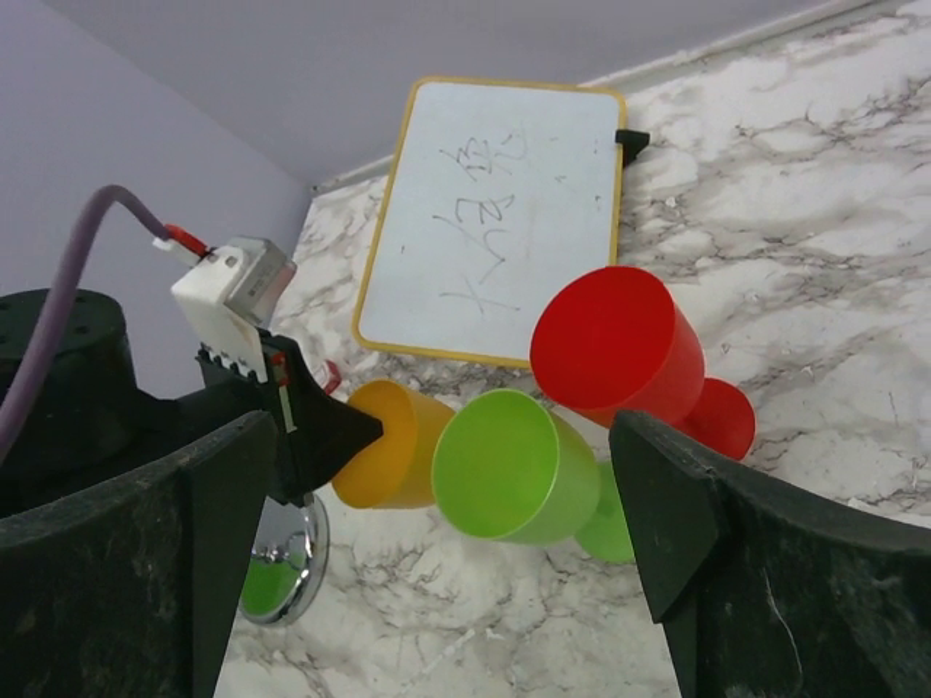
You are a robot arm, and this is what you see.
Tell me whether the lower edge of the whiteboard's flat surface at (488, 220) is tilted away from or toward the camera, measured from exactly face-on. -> Toward.
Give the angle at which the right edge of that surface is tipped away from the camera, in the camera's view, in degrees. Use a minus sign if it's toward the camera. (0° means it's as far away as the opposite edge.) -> -1
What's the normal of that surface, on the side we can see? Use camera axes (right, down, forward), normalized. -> (-0.05, -0.38, -0.92)
